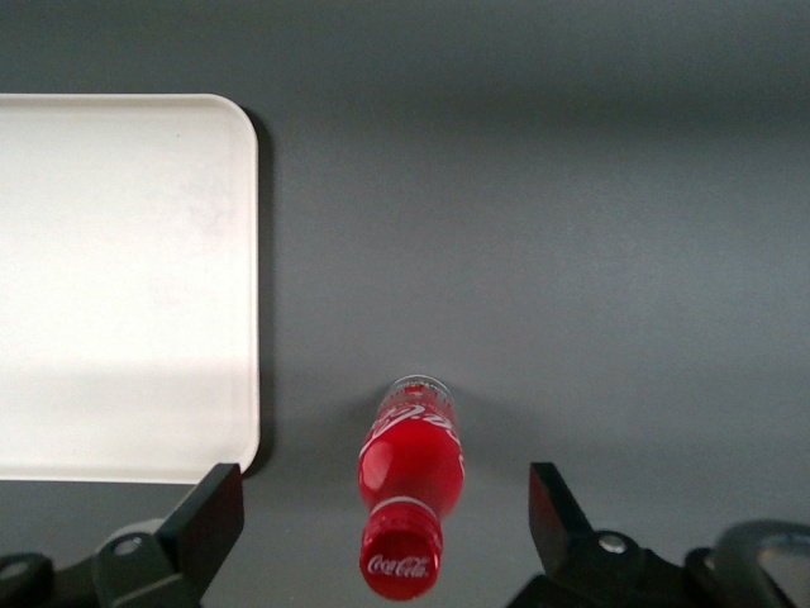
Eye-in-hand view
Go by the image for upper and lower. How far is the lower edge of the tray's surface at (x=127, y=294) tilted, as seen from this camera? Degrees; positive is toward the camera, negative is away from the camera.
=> -3
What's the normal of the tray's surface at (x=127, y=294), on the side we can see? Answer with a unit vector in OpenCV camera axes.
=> (-0.03, 0.05, -1.00)
